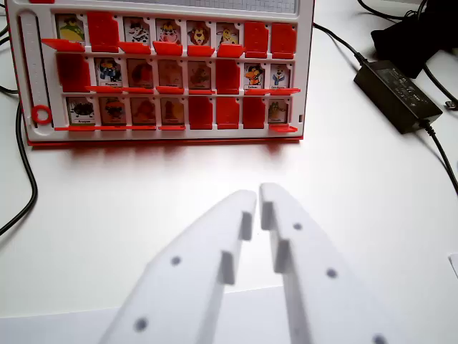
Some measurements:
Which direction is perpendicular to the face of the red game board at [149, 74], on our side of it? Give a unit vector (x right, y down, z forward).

[0.17, 0.32, -0.93]

